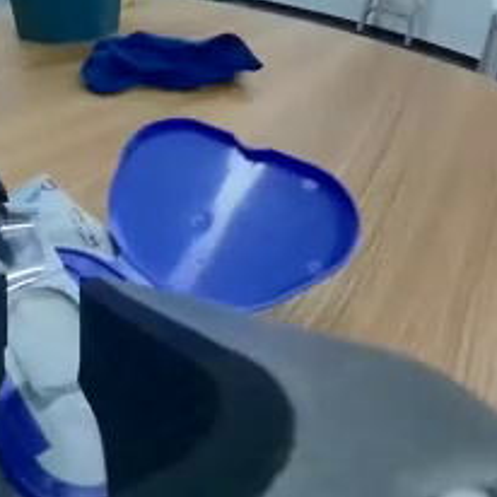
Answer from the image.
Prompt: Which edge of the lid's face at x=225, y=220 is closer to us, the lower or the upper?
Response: The lower edge.

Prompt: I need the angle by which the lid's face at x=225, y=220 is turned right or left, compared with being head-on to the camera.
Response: 6 degrees left.

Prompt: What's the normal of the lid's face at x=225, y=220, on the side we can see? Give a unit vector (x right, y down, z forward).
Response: [-0.04, -0.40, -0.92]

